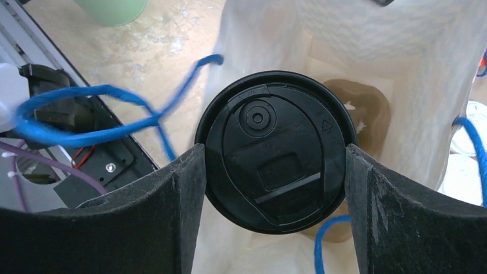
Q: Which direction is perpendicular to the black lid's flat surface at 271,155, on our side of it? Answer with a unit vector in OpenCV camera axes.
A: (-0.16, 0.08, -0.98)
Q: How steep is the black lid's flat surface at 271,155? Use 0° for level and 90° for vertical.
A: 14°
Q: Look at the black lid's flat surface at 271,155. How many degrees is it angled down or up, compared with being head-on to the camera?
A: Down by 8°
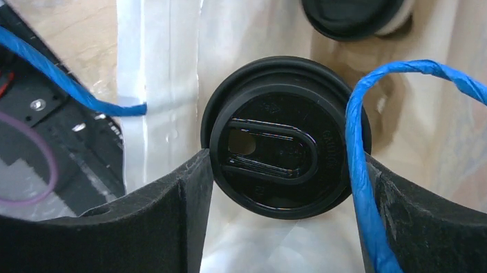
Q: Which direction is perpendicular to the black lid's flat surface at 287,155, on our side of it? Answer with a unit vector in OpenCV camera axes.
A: (-0.28, 0.32, -0.91)
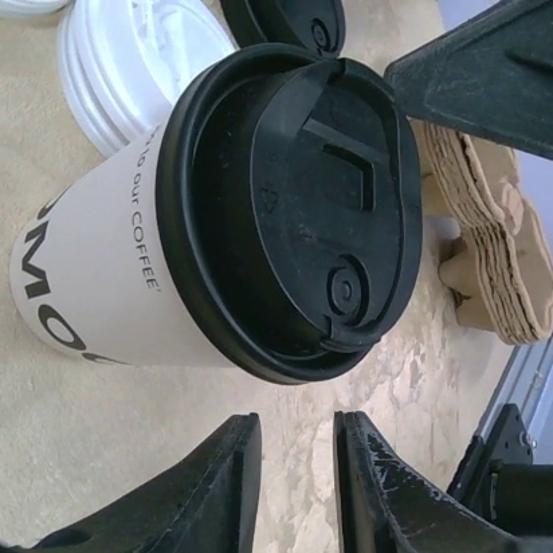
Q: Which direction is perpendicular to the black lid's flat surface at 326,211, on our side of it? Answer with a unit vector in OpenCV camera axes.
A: (0.68, -0.15, -0.72)
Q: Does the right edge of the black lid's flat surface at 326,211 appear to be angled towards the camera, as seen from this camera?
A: No
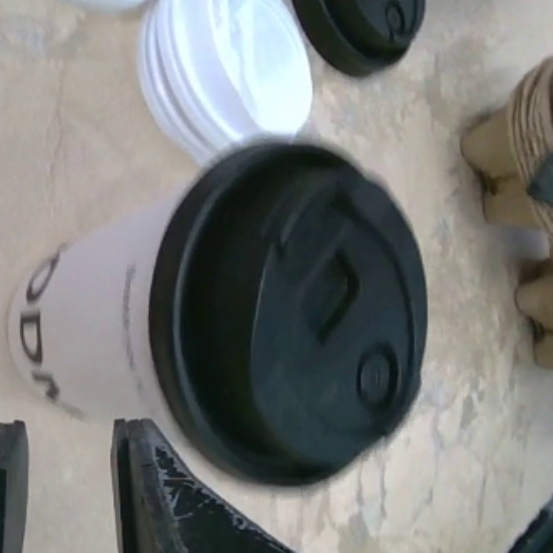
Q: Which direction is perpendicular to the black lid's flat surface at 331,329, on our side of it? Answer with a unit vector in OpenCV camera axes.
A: (0.72, 0.05, -0.69)
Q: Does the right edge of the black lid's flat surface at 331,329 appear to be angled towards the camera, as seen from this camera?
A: No
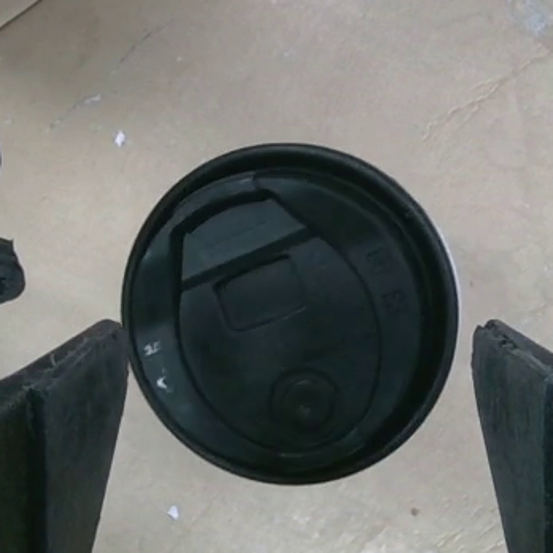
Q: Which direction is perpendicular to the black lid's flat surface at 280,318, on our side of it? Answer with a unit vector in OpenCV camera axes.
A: (-0.18, 0.07, -0.98)
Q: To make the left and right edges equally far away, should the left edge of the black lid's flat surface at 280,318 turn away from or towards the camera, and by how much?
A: Turn it towards the camera by 10°
